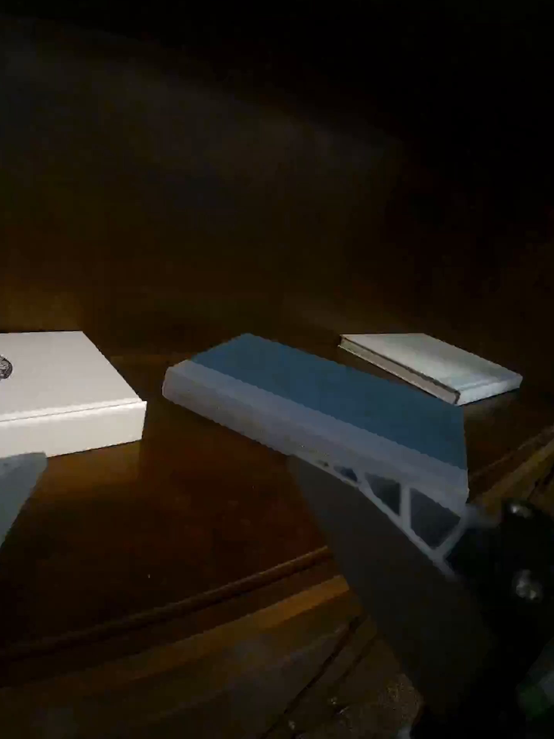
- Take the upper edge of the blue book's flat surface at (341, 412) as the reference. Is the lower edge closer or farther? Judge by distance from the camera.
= closer
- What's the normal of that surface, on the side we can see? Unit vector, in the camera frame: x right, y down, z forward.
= [0.23, -0.90, -0.37]
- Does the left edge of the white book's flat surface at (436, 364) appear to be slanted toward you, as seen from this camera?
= yes
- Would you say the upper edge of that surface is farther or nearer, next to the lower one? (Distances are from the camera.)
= farther
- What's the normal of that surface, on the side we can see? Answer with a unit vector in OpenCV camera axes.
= [0.23, -0.91, -0.36]
